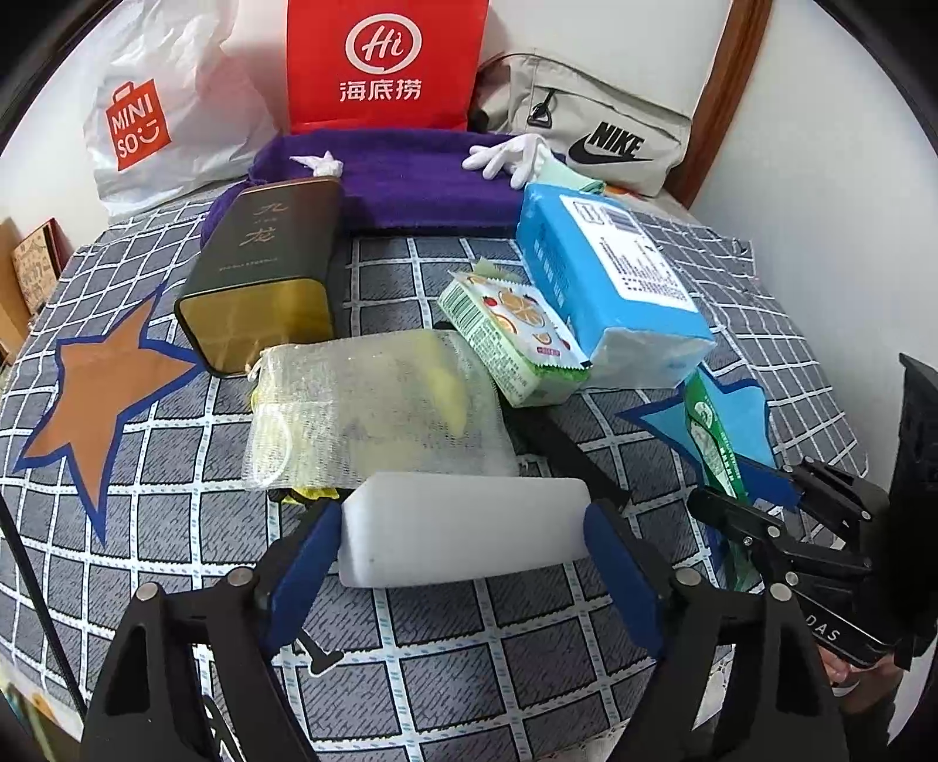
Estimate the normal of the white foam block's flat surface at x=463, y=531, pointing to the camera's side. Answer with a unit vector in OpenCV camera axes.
[0.34, -0.34, -0.88]
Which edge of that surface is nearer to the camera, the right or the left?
Left.
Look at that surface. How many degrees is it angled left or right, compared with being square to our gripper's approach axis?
Right by 21°.
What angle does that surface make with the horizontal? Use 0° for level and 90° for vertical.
17°.
